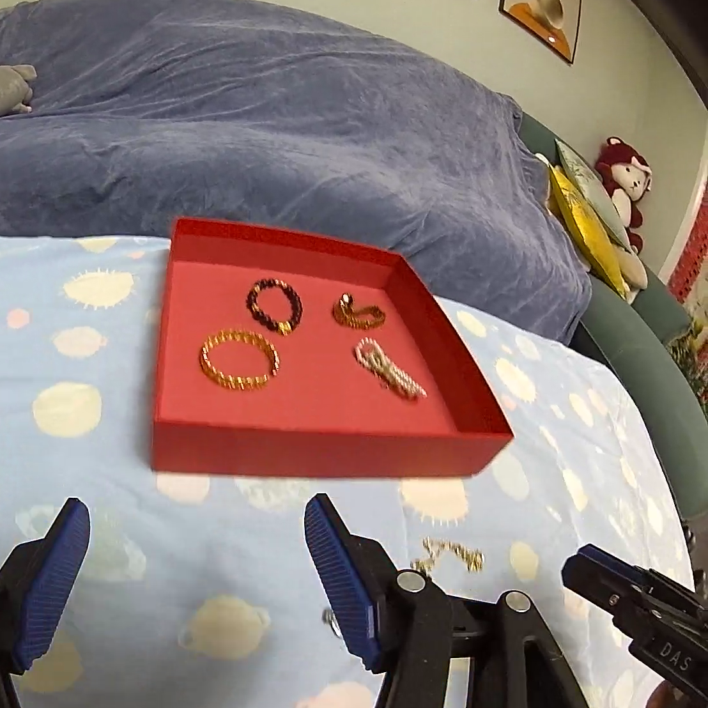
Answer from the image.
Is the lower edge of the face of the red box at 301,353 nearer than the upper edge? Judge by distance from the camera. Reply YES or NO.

YES

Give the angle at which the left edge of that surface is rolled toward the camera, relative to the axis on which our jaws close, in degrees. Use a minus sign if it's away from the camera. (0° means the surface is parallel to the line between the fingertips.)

5

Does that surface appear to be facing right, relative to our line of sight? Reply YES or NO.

YES

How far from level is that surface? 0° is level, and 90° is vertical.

1 deg

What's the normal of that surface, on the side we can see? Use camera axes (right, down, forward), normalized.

x=0.38, y=-0.72, z=-0.59

